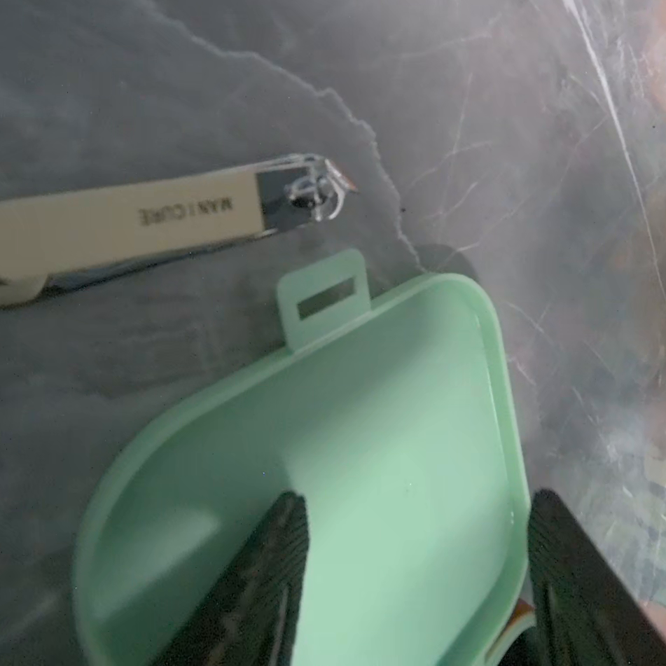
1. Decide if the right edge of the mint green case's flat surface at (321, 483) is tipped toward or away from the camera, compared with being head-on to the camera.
away
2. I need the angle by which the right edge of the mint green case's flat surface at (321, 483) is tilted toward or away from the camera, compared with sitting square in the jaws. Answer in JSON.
{"direction": "away", "degrees": 47}
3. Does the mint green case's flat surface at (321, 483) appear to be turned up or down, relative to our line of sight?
down
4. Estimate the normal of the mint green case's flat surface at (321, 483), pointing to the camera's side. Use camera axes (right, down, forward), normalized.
[0.59, 0.20, -0.78]
